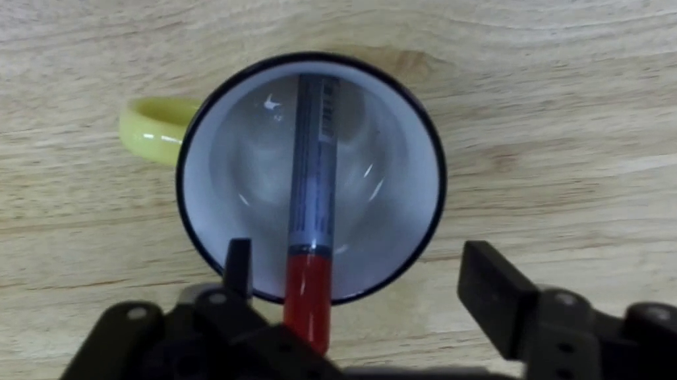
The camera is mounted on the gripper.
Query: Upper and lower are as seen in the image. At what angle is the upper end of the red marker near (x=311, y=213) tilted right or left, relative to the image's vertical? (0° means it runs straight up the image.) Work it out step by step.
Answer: Ends: upper (x=317, y=74); lower (x=305, y=353)
Result: 2° right
